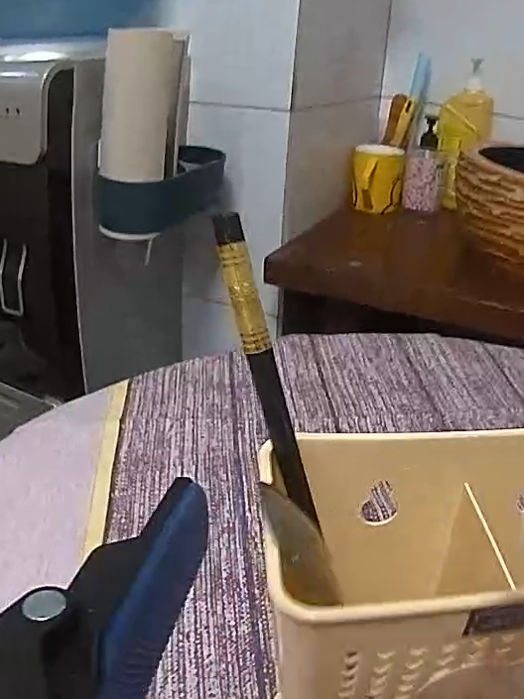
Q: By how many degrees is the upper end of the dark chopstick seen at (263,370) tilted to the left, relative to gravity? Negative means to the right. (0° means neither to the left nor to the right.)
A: 18
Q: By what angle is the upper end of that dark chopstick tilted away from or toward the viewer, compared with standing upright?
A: away from the viewer by 17°
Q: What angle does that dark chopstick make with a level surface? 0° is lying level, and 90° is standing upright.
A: 66°
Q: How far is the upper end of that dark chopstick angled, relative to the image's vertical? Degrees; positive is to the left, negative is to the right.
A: 15
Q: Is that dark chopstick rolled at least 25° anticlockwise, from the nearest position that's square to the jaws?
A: nope
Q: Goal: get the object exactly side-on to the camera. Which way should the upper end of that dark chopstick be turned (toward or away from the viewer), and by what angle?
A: turn it away from the viewer by 15°
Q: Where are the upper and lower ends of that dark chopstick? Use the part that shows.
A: (222,212) and (310,527)
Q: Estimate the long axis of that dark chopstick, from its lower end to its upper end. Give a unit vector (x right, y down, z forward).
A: x=-0.26, y=-0.95, z=-0.20
